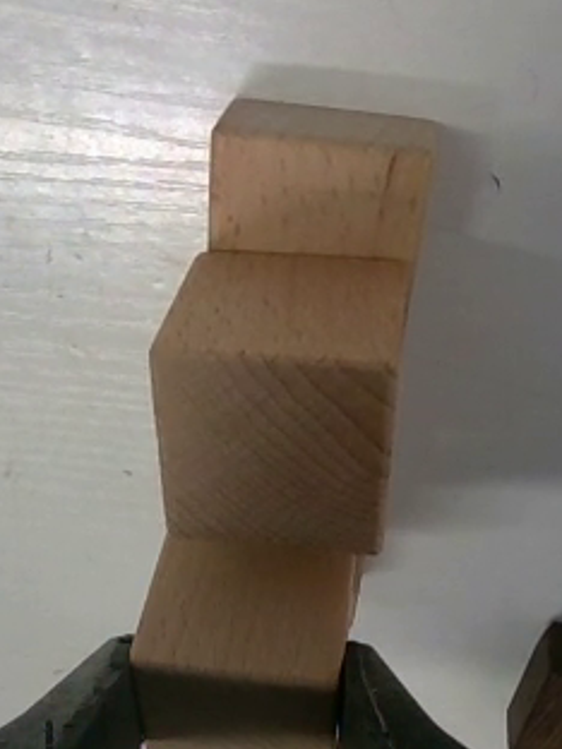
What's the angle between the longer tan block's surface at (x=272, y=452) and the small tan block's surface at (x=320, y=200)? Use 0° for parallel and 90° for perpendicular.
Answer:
3°.
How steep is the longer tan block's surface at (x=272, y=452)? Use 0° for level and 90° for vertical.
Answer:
2°.
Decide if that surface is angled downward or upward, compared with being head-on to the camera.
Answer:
Down.
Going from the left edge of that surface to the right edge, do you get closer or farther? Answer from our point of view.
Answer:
Closer.
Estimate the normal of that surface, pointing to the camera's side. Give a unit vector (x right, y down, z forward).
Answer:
(-0.14, 0.47, -0.87)
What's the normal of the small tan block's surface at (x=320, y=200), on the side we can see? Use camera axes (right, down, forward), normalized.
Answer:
(-0.14, 0.42, -0.90)
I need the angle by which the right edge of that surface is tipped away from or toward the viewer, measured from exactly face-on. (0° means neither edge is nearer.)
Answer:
Toward by 6°.
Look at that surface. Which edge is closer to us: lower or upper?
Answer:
Upper.
